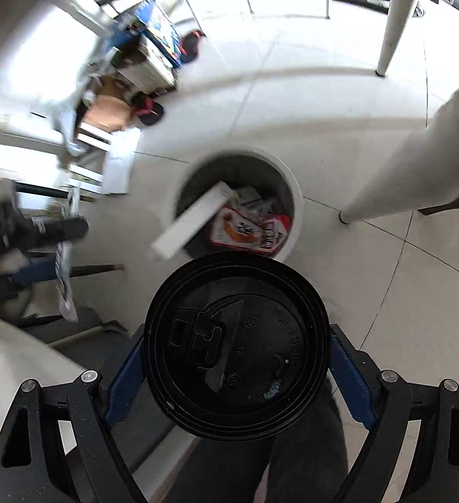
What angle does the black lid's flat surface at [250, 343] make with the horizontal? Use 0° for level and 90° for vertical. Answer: 24°
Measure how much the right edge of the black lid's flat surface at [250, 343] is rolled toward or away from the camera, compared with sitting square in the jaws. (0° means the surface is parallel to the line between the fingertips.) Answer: 2° toward
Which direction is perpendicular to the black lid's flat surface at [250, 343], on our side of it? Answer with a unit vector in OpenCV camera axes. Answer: [-0.06, -0.37, -0.93]
